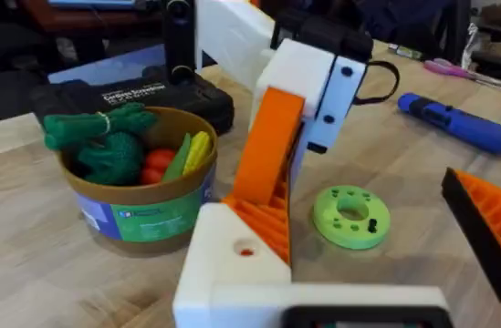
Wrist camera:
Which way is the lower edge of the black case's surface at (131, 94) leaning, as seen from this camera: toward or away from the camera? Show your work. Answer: Normal (right, down, forward): x=0.04, y=-0.81, z=-0.59
Result: toward
